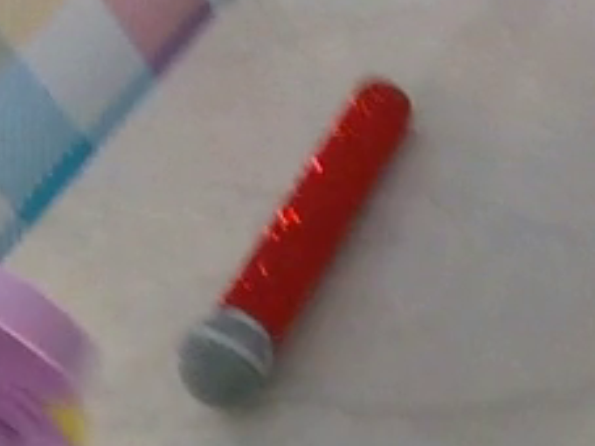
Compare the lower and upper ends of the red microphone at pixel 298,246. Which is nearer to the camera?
lower
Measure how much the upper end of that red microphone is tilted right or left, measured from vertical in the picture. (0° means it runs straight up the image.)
right by 31°
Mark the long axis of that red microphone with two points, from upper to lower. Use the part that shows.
394,86 and 205,401
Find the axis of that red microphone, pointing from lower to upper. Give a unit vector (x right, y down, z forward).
x=0.44, y=-0.71, z=0.55
